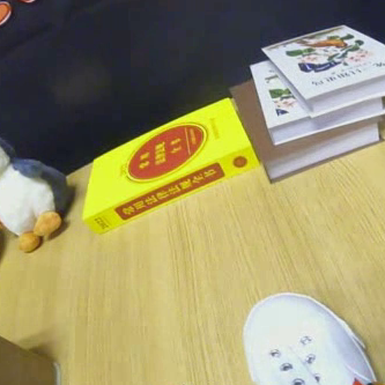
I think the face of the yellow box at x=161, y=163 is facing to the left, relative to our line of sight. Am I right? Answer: yep
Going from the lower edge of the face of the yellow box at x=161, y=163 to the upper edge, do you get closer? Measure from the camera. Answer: nope
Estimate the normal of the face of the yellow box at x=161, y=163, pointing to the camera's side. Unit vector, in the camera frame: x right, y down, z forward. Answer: [-0.42, -0.69, -0.60]
